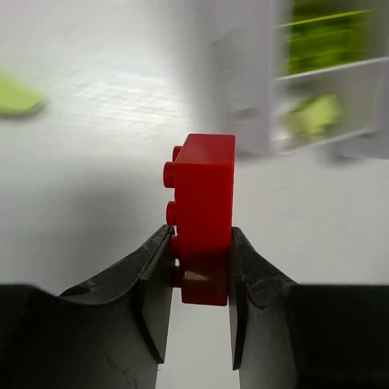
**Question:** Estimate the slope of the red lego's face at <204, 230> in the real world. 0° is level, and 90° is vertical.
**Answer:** 33 deg

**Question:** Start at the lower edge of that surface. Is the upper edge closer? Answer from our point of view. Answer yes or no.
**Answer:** yes

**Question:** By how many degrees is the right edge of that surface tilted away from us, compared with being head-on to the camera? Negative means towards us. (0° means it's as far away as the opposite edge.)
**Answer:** -4

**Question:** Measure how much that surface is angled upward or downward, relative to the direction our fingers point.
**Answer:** 19 deg up

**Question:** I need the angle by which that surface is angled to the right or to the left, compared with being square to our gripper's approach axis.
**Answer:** 2 deg left

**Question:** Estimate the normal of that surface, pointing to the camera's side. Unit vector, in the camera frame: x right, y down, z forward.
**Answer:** (-0.09, 0.51, -0.86)

